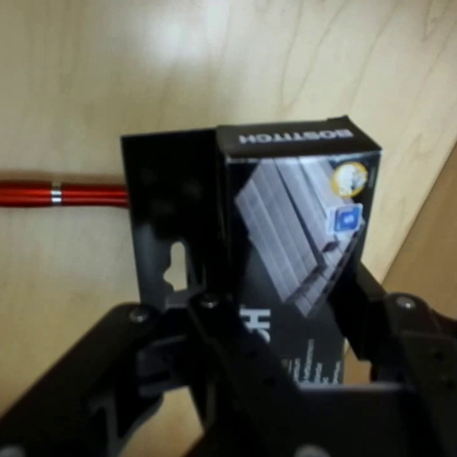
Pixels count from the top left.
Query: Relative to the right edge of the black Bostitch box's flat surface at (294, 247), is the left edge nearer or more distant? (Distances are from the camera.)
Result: Nearer.
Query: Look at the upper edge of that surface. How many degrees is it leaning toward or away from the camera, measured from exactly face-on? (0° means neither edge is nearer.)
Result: 32 degrees toward.
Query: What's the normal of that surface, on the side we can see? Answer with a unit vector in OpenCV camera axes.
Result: (0.14, 0.47, -0.87)
